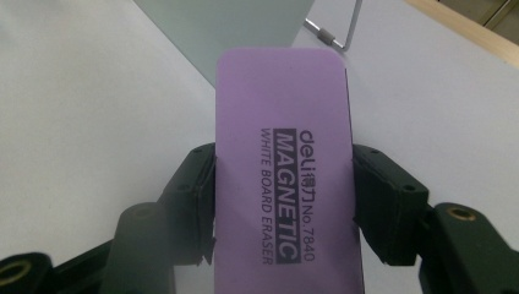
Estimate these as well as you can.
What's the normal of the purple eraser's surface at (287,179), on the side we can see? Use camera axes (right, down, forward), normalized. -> x=0.01, y=-0.18, z=-0.98
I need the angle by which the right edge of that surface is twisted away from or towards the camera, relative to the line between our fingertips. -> 0°
